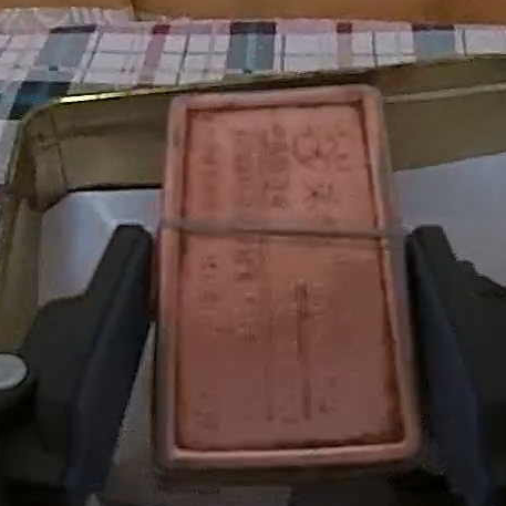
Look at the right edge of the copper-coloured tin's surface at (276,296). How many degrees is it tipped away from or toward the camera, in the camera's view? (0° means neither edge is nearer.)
3° toward

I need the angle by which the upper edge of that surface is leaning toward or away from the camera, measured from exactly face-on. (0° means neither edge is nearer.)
24° away

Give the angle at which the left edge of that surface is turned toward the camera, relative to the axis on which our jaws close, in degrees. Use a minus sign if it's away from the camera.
-3

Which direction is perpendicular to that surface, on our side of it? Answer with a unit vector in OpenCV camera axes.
[-0.07, -0.46, -0.89]

